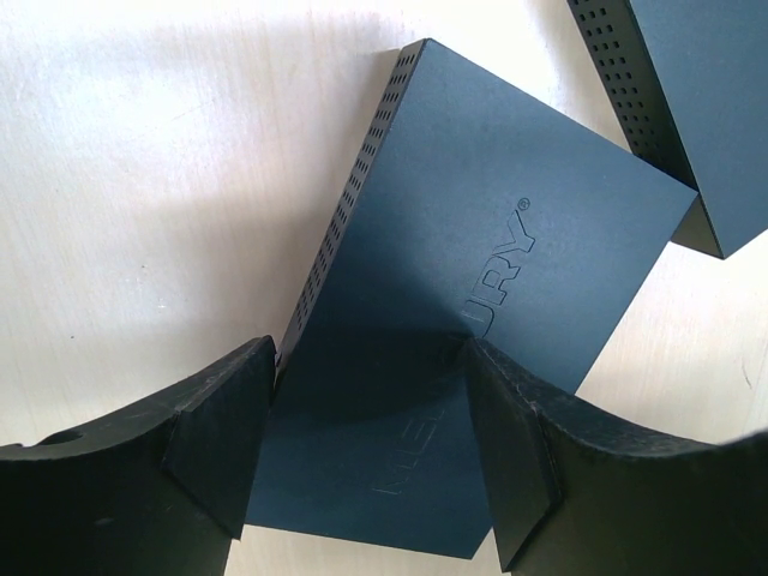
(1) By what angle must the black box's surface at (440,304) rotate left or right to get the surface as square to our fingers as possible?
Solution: Turn it 13° left
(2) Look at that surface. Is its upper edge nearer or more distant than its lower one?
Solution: Nearer
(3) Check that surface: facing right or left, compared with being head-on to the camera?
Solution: Right
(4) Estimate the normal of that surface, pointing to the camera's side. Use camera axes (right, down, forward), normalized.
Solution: x=0.19, y=0.33, z=-0.92
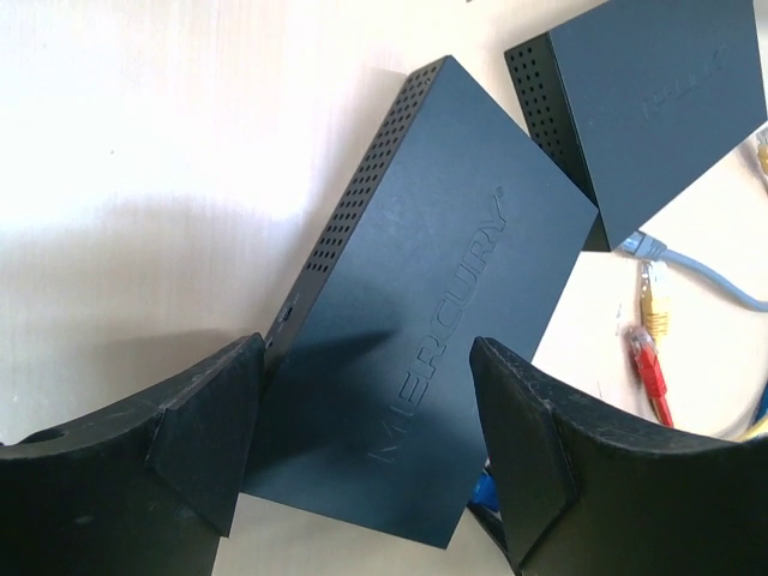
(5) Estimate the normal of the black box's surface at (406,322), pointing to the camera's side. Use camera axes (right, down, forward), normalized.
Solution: x=0.50, y=0.10, z=-0.86
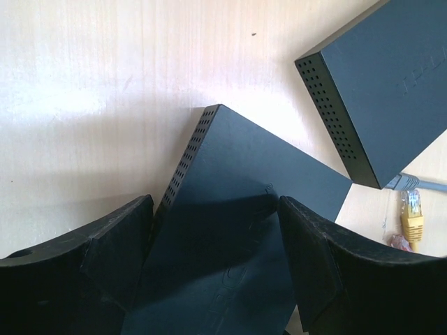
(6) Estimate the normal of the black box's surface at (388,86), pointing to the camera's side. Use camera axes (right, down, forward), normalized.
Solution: x=0.33, y=0.14, z=-0.94
